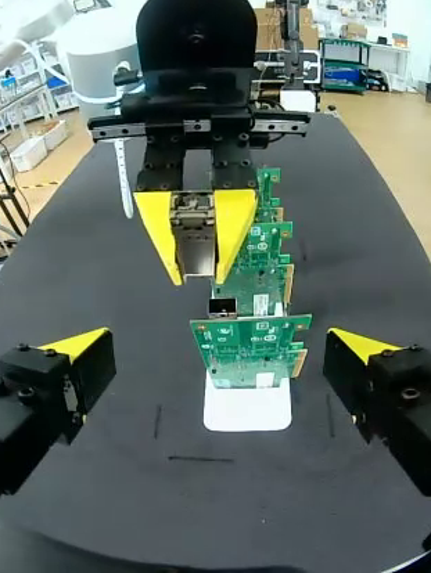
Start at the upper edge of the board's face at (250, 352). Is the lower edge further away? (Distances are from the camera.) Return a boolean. true
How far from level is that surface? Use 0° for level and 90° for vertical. 90°
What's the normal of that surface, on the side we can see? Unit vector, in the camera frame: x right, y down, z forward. x=-0.05, y=0.79, z=-0.61
